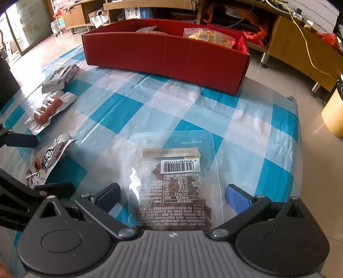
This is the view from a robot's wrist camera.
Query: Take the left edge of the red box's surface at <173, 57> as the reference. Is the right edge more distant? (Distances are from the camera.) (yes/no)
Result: No
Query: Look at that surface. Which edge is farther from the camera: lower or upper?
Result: Lower
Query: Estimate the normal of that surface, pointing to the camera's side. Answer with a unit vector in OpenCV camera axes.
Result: x=-0.34, y=0.73, z=-0.60
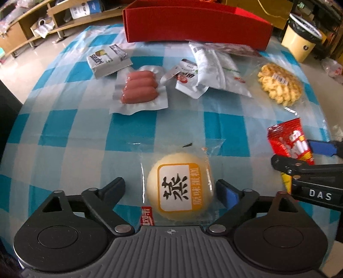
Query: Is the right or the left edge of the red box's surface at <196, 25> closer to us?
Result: Left
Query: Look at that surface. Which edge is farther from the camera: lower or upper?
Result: Lower
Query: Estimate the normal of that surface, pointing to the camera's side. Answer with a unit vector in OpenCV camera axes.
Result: x=0.08, y=0.84, z=-0.54
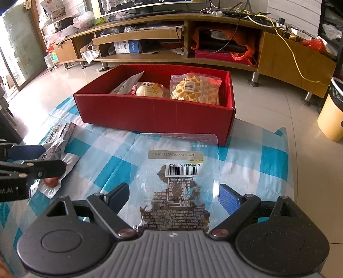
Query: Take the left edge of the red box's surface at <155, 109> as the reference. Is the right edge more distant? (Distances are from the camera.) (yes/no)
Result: No
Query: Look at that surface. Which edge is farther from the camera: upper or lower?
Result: Lower
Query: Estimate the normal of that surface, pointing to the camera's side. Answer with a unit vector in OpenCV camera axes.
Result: x=-0.27, y=0.66, z=-0.70
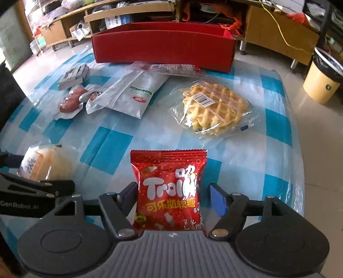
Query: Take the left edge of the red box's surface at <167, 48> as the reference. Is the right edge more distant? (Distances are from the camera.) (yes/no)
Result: No
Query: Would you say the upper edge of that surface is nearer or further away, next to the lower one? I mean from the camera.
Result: Nearer
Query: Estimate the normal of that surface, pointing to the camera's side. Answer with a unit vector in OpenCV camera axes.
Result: x=-0.22, y=0.73, z=-0.65
